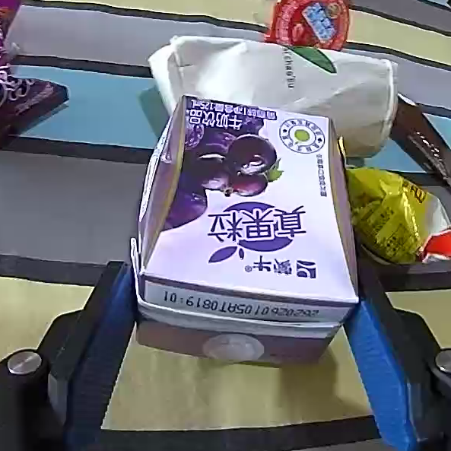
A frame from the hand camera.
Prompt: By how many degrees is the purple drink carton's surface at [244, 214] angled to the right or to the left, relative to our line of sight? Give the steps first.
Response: Normal (right, down, forward): x=0.11, y=-0.58, z=-0.81
Result: To the right by 10 degrees

